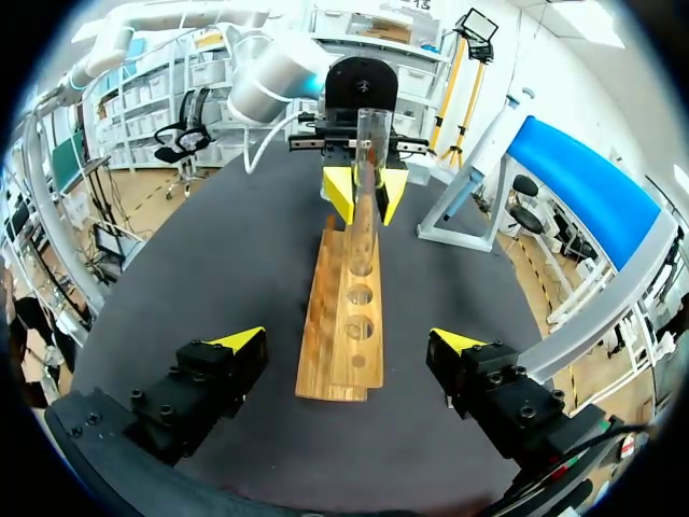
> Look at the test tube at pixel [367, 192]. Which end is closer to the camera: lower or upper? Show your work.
Ends: upper [373, 108]; lower [360, 276]
Axis, lower to upper (right, down, forward): x=0.02, y=-0.76, z=-0.65
Result: upper
